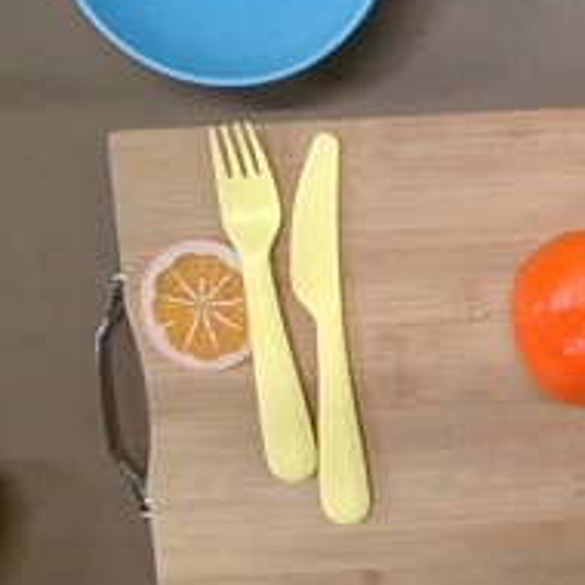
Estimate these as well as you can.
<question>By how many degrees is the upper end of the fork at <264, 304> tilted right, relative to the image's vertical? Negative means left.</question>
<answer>-9</answer>
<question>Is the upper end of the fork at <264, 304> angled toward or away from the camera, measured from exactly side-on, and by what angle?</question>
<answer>5° toward the camera</answer>
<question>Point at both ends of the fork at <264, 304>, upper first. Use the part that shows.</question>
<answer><237, 125> and <292, 481></answer>
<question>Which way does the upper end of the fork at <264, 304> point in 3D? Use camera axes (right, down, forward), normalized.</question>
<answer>x=-0.14, y=-0.99, z=-0.09</answer>
